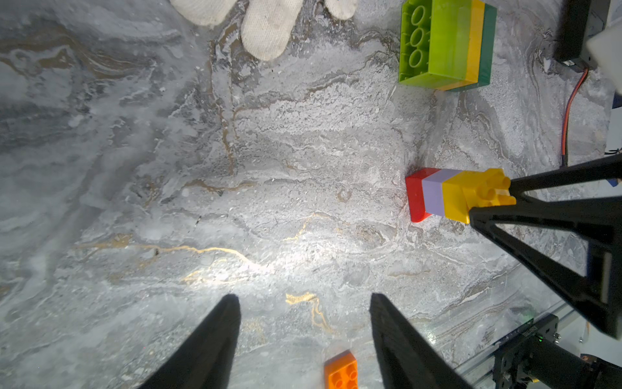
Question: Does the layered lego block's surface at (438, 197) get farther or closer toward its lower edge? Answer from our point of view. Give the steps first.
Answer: Normal (right, down, forward): (-0.81, 0.35, -0.47)
Result: farther

